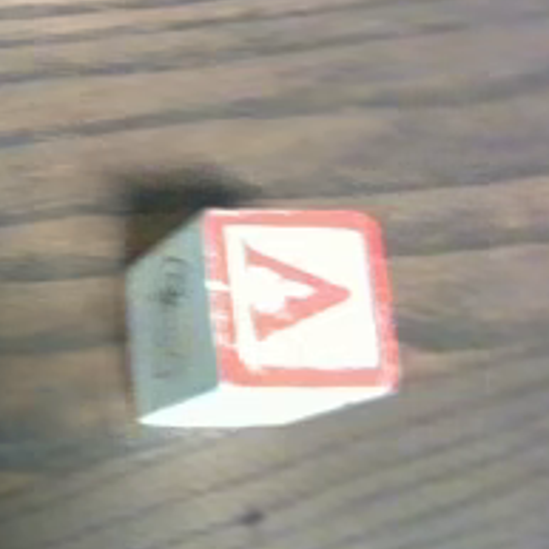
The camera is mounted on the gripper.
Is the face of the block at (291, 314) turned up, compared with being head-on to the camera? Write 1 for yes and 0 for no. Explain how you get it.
Normal (right, down, forward): (0.53, -0.28, -0.80)
Result: 1

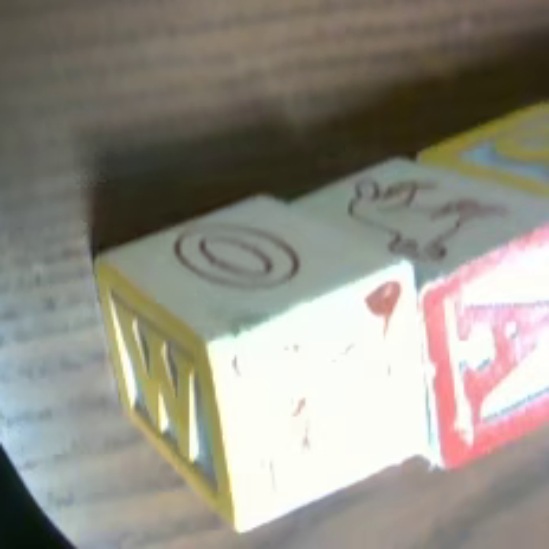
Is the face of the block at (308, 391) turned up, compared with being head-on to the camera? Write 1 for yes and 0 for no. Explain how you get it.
Normal (right, down, forward): (0.59, 0.35, -0.73)
Result: 0

